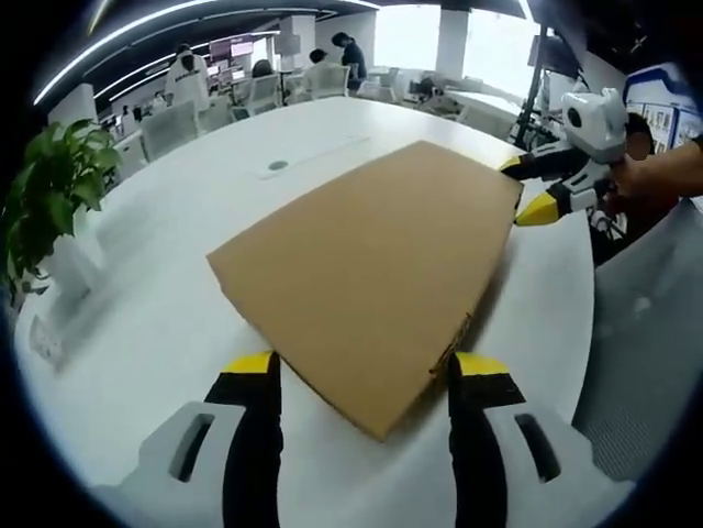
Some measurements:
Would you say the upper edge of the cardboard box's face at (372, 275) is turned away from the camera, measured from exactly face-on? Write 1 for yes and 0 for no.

1

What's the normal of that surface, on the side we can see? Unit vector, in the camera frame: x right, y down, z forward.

[0.01, -0.61, -0.79]

